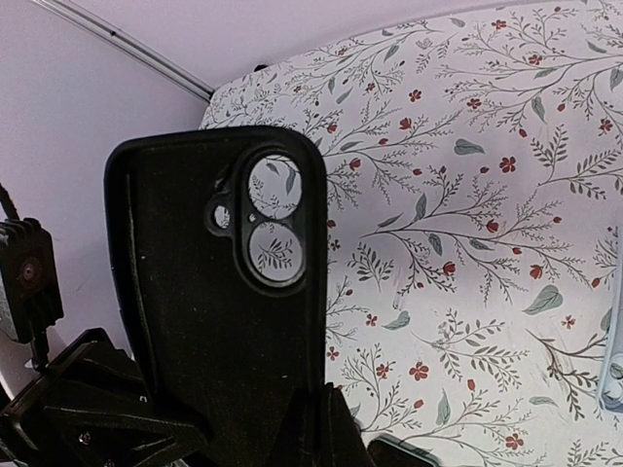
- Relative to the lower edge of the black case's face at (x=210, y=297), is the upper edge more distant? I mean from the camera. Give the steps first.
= Normal (right, down, forward): x=-0.29, y=0.23, z=-0.93
Result: No.
